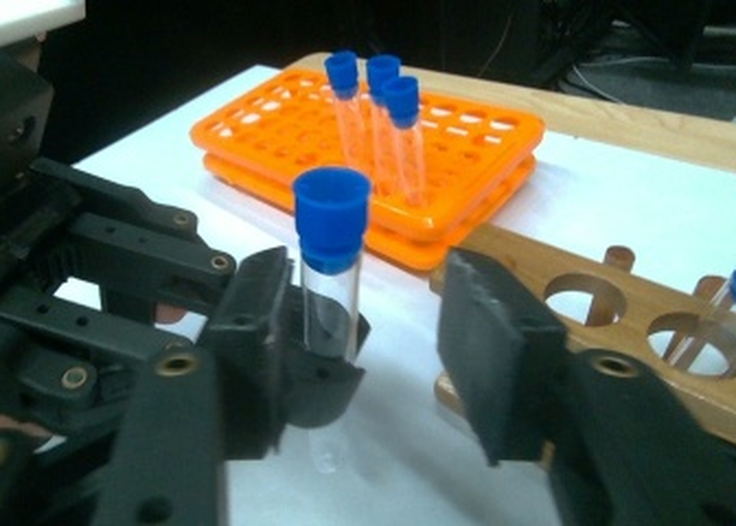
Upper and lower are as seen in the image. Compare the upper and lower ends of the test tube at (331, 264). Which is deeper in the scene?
lower
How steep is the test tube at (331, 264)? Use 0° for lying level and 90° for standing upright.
78 degrees
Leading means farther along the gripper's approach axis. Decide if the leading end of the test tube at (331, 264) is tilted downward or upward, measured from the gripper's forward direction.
down
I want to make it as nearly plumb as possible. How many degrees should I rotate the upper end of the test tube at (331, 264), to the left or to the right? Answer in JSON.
{"turn": "left", "degrees": 11}
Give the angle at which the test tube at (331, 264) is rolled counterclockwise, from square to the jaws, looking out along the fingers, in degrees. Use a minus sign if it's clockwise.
2
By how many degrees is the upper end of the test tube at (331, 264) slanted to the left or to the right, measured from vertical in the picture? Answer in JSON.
{"direction": "none", "degrees": 0}
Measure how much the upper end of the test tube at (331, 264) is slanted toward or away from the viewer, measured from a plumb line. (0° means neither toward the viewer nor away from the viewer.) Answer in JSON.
{"direction": "away", "degrees": 4}
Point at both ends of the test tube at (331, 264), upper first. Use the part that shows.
(330, 167) and (332, 360)
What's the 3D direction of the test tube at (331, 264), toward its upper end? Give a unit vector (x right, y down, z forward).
x=0.04, y=-0.80, z=-0.60
